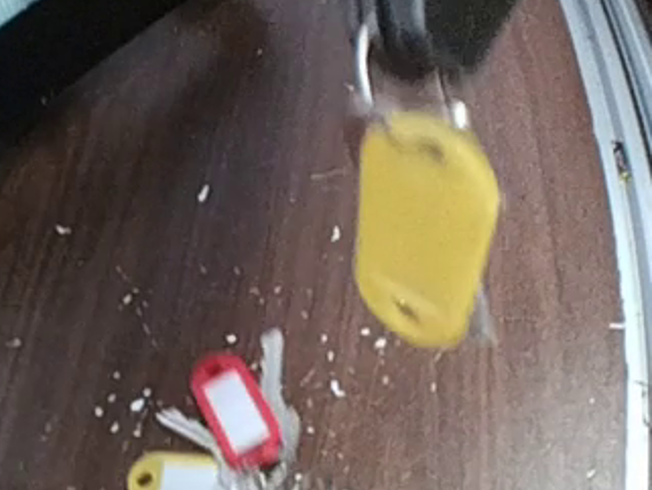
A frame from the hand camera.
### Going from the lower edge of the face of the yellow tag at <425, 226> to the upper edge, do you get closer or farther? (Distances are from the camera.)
closer

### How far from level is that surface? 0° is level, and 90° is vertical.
79°

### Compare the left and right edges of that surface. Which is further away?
left

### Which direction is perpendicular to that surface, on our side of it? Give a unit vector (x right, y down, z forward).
(-0.42, 0.62, -0.66)

